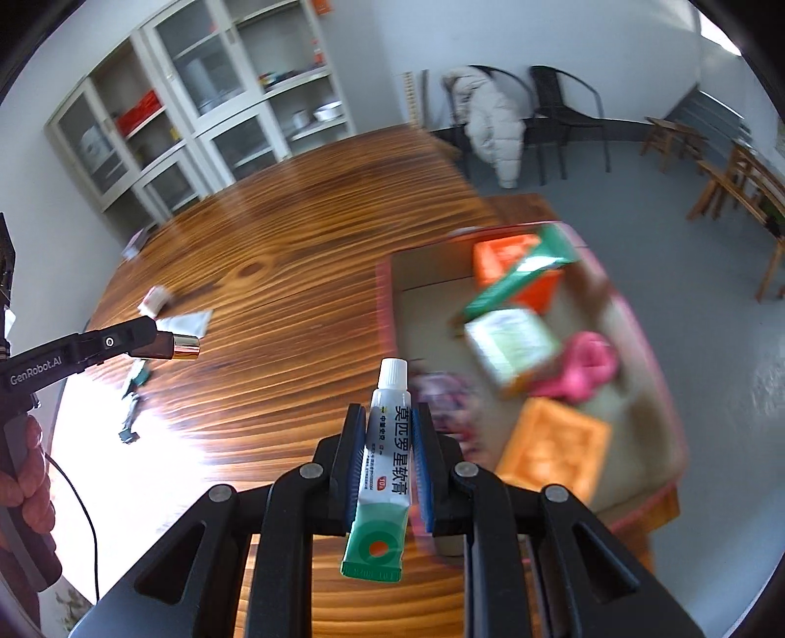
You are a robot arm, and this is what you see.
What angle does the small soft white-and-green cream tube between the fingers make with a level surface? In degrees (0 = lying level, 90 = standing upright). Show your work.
Ends: lower (379, 581); upper (393, 358)
Axis, upper to lower (right, down, forward): [-0.04, 0.66, -0.75]
Up: [-0.21, -0.59, -0.78]
Result: 12°.
